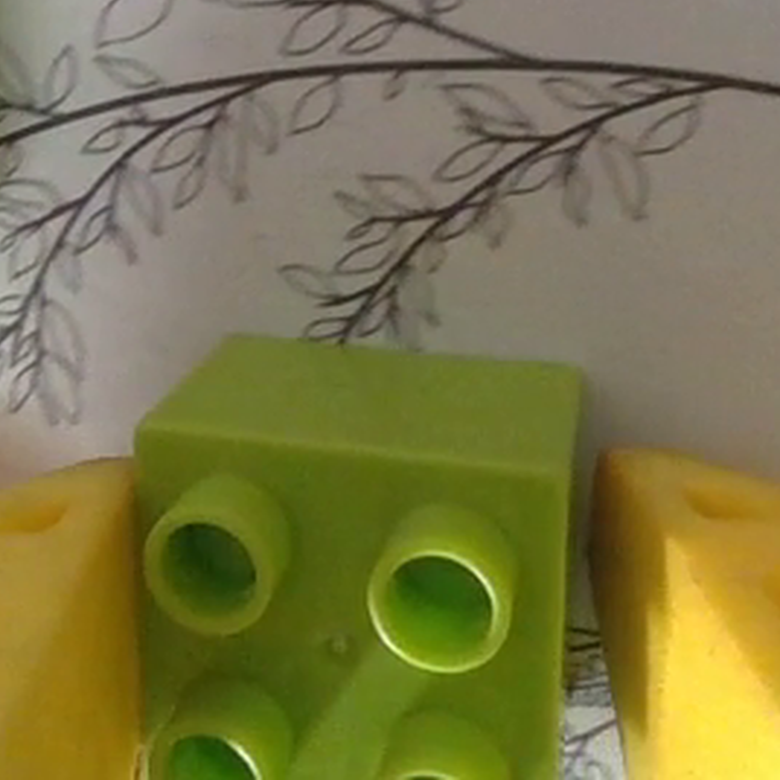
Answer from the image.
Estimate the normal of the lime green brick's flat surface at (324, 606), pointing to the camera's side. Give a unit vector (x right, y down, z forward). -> [-0.18, 0.40, -0.90]
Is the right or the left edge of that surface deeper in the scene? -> The left edge.
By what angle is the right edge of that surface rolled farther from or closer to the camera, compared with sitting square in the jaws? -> 12° closer to the camera.
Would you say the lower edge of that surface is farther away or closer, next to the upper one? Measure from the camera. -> Farther away.
